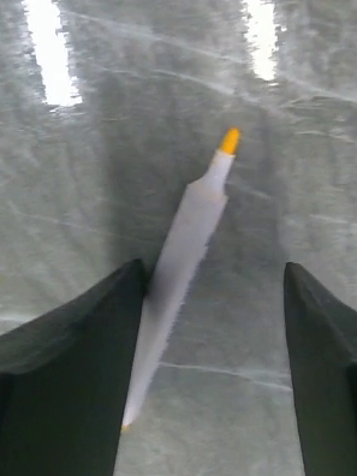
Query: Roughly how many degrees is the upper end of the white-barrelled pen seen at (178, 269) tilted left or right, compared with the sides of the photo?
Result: Right by 21 degrees
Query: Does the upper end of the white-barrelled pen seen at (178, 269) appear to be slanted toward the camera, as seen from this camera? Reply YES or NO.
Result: YES
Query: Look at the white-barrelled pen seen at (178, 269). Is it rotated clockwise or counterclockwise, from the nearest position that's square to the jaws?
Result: Clockwise
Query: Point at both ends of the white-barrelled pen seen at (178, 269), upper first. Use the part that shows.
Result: (231, 127) and (119, 424)
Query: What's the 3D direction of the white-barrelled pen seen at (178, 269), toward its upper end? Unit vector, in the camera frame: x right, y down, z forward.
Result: x=0.32, y=-0.87, z=-0.38
